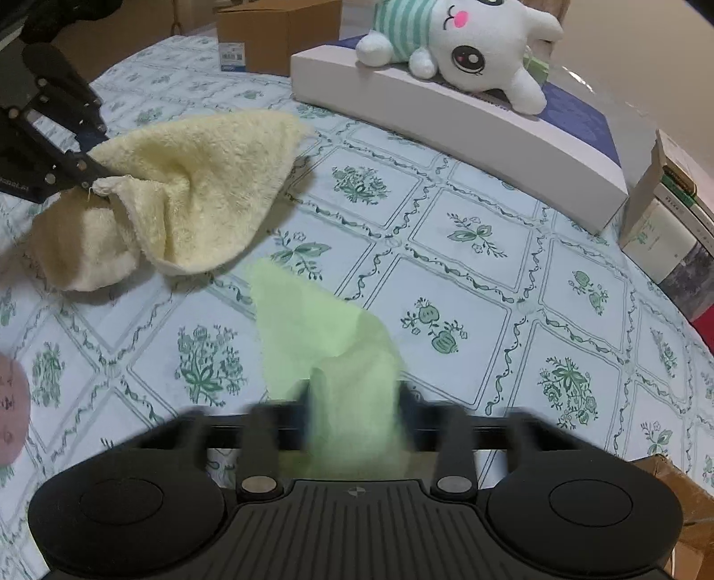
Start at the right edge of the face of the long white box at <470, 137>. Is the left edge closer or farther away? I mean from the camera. Farther away.
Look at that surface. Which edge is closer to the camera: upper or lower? The upper edge.
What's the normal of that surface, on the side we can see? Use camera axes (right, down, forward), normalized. x=-0.50, y=0.61, z=-0.62
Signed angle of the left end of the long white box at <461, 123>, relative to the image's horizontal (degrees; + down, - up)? -23
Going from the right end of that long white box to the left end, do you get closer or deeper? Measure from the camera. Deeper.
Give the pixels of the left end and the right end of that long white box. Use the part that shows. <287, 73> and <620, 211>
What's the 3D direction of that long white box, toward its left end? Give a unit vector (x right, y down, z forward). x=-0.86, y=-0.46, z=0.22
